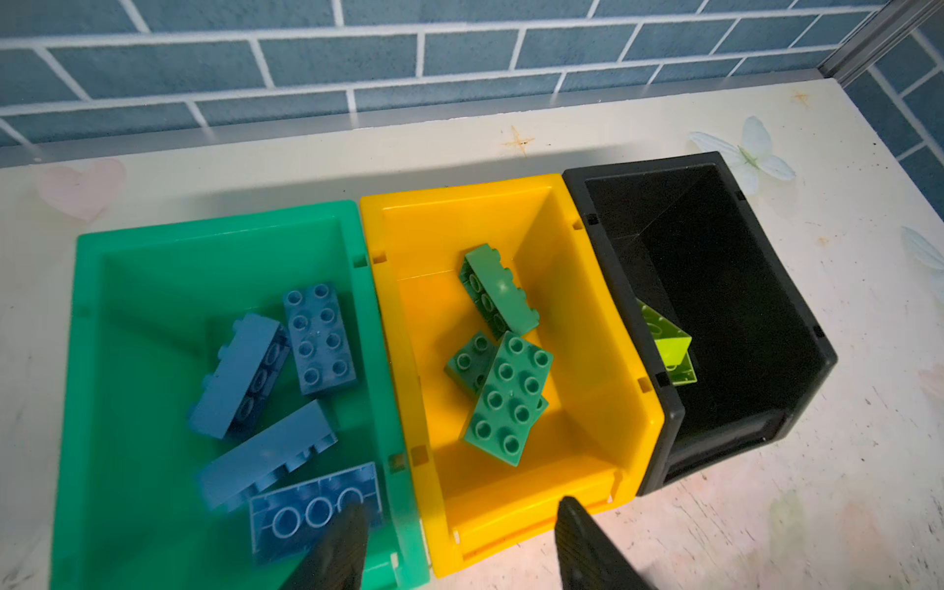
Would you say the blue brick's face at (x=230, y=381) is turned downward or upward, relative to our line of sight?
Up.
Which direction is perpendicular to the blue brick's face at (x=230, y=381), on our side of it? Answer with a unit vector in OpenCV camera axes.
x=0.19, y=-0.37, z=-0.91
